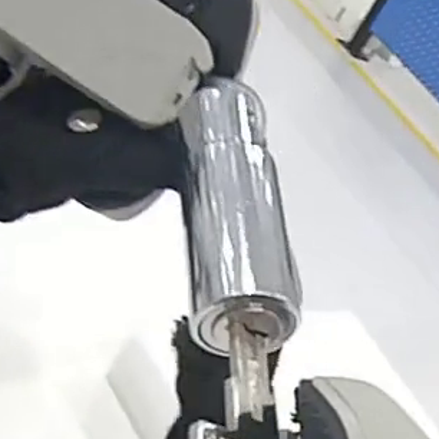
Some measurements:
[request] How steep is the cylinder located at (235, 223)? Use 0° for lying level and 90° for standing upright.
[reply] 22°
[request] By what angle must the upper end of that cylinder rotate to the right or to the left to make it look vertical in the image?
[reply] Turn it right by 9°
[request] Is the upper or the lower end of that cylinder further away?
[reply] Upper
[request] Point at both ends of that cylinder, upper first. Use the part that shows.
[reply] (213, 79) and (254, 355)
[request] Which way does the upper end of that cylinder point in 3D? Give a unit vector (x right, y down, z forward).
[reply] (-0.12, -0.89, 0.44)
